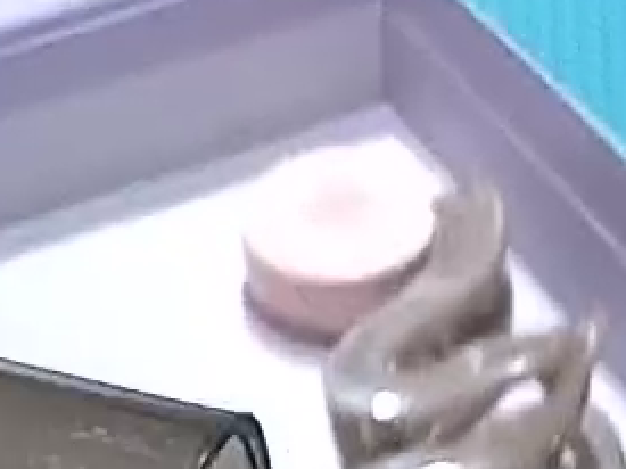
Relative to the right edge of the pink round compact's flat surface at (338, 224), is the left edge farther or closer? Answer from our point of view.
Farther
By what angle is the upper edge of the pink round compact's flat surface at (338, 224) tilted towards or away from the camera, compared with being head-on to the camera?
Away by 49°
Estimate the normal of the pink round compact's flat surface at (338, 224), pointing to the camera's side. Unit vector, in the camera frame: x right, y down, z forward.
x=-0.11, y=-0.75, z=-0.66
